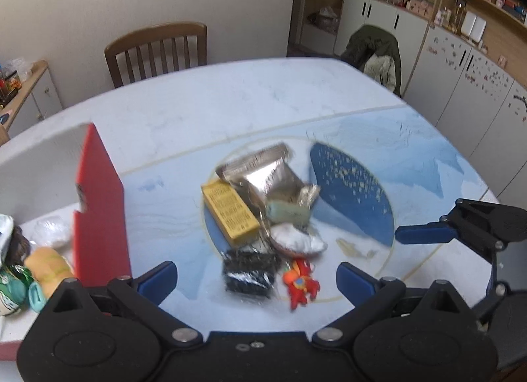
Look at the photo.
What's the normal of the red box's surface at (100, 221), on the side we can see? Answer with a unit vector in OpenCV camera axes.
(0.92, -0.26, 0.29)
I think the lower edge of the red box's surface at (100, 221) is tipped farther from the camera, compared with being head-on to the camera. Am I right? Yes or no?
no
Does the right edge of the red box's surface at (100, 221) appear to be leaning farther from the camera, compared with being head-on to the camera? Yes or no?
yes
